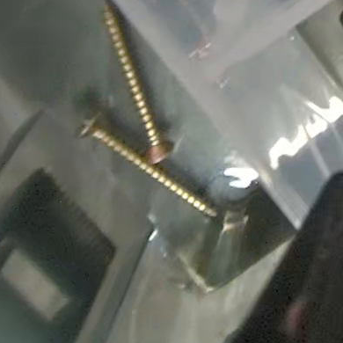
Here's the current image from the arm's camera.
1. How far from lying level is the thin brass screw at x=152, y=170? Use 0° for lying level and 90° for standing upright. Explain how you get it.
Ends: left x=84, y=121; right x=218, y=217
Axis, right to left (right, down, forward): (-0.79, -0.57, -0.22)
Up: (-0.18, 0.57, -0.80)
Result: 1 degree
